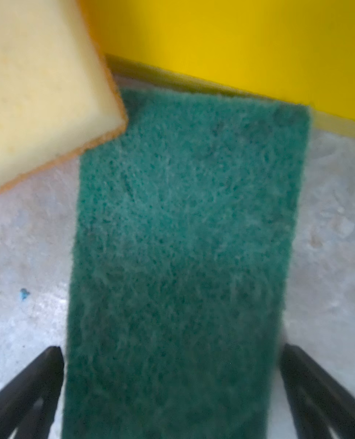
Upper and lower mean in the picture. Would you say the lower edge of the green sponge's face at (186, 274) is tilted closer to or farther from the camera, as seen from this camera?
farther from the camera
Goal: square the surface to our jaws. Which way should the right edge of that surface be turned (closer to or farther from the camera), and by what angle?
turn it 3 deg farther from the camera
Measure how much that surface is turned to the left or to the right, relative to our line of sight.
0 deg
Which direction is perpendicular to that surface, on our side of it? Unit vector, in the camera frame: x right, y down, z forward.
(-0.03, 0.09, -1.00)
